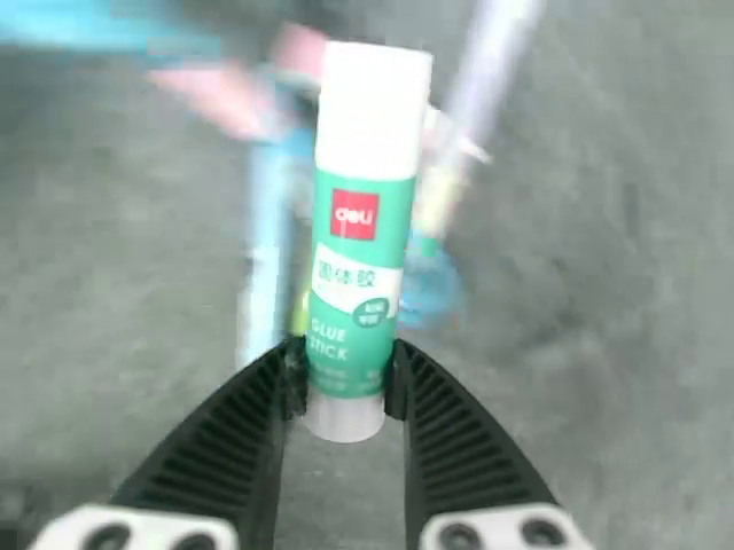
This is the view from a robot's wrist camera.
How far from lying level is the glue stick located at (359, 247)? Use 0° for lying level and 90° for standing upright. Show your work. Ends: upper (379, 45); lower (340, 442)
Axis, lower to upper (right, down, forward): [0.10, -0.91, -0.40]
Up: [0.09, 0.18, -0.98]
Result: 14°
